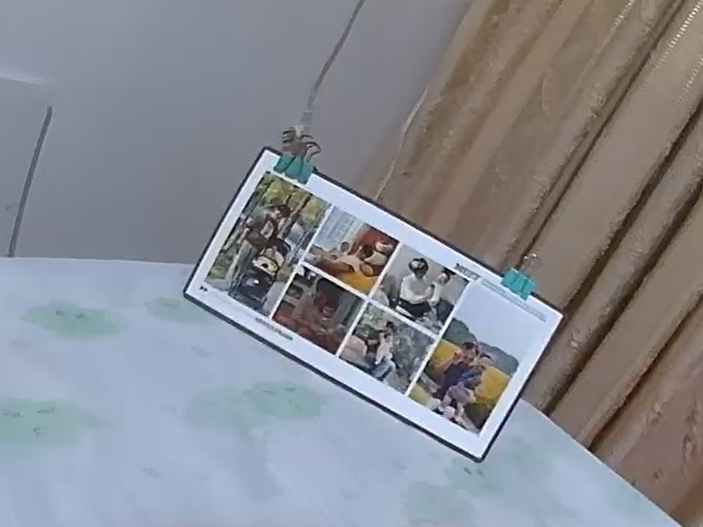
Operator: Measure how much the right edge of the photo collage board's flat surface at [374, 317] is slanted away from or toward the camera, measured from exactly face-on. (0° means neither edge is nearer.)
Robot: 4° toward
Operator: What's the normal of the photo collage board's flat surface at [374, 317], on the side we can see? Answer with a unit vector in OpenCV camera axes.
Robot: [-0.11, -0.11, -0.99]
